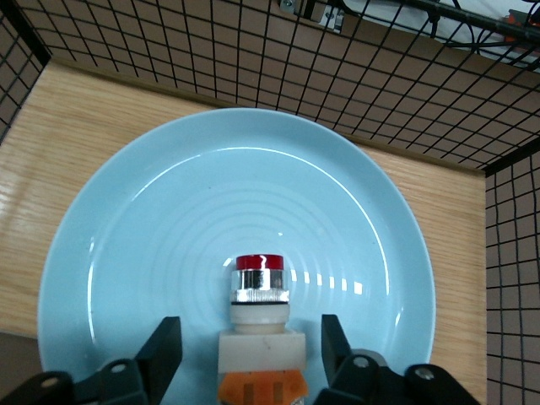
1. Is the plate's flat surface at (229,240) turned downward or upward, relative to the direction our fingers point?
Up.
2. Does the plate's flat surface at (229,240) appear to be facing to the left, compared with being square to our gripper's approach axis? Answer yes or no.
No.
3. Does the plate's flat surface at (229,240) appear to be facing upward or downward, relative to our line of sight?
Up.
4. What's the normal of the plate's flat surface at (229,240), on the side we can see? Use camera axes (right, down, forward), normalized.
[0.18, -0.27, -0.95]
